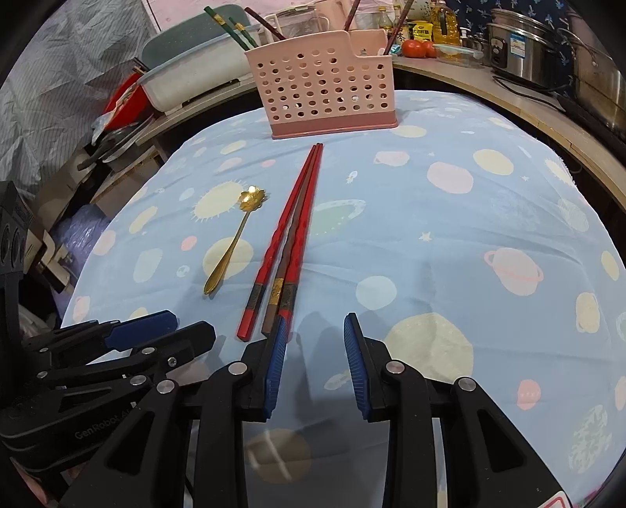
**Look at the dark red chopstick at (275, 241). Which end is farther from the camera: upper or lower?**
upper

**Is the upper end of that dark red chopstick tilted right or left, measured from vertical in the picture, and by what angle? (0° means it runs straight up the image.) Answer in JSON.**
{"direction": "right", "degrees": 21}

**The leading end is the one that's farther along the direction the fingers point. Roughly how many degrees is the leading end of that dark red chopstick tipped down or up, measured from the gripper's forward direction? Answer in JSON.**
{"direction": "up", "degrees": 40}

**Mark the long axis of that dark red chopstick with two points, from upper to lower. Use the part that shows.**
(315, 145) and (241, 340)

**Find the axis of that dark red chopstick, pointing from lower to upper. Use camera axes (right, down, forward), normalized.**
x=0.19, y=-0.78, z=0.60

